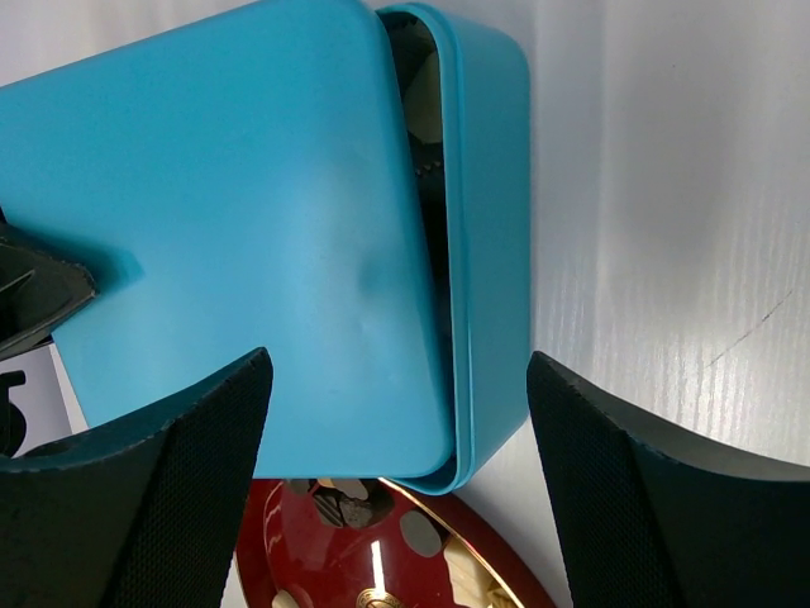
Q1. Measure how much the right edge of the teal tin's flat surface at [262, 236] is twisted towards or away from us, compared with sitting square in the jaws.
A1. 17° towards

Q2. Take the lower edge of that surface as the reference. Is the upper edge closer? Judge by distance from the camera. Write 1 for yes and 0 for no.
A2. 1

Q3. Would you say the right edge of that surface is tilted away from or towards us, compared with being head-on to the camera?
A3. towards

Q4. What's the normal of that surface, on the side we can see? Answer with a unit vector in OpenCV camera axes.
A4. (-0.29, 0.31, -0.91)

